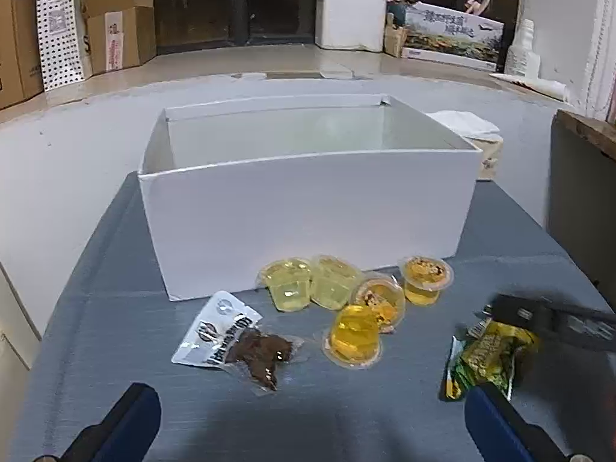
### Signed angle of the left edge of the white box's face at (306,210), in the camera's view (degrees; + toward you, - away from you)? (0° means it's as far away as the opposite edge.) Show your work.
Normal (right, down, forward): x=0.26, y=0.54, z=-0.80
Result: 17

